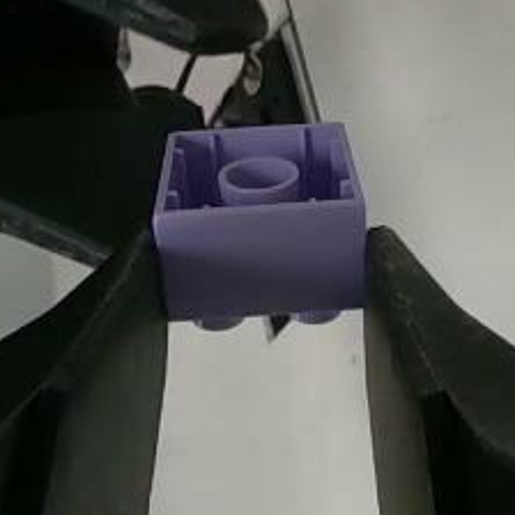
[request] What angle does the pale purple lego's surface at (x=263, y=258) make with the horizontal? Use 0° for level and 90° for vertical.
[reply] 64°
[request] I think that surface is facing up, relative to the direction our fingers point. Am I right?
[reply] yes
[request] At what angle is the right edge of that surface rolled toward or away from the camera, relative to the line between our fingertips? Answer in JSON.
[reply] {"direction": "away", "degrees": 3}
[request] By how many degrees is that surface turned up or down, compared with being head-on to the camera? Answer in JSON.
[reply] {"direction": "down", "degrees": 28}
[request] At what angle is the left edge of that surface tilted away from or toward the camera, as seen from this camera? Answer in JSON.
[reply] {"direction": "none", "degrees": 0}
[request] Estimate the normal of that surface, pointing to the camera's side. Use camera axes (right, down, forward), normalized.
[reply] x=0.00, y=0.46, z=-0.89
